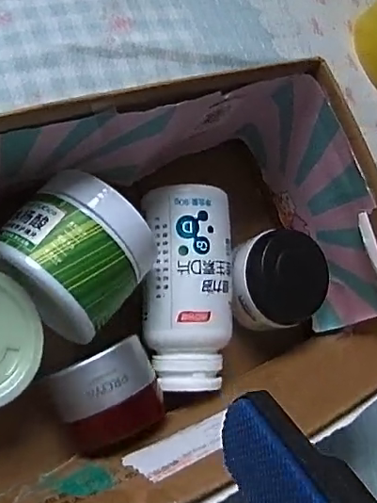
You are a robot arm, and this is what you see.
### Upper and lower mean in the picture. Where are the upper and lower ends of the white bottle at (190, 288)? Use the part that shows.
(190, 183) and (185, 392)

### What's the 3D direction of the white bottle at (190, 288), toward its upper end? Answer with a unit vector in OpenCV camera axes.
(0.01, -1.00, 0.09)

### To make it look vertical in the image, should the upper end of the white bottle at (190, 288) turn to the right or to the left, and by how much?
turn it left by 1°

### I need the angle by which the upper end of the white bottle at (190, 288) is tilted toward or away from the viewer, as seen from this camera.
away by 2°

